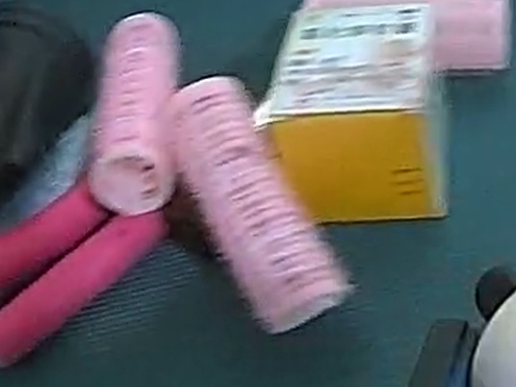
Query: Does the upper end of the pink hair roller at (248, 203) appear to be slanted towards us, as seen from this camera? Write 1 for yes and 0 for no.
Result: 0
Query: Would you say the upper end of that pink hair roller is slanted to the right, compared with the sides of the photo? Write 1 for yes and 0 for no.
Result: 0
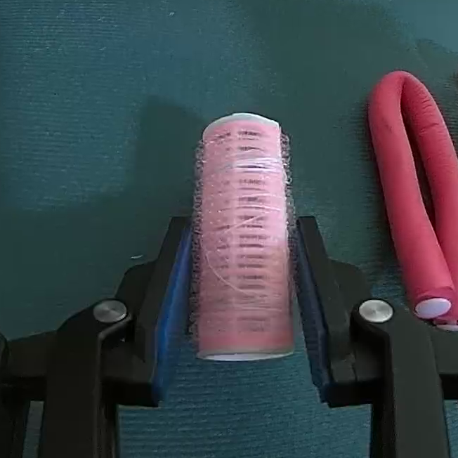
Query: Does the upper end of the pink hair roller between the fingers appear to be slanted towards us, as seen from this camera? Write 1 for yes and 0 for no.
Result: 0
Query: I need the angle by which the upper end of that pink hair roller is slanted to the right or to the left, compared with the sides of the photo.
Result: To the left by 2 deg
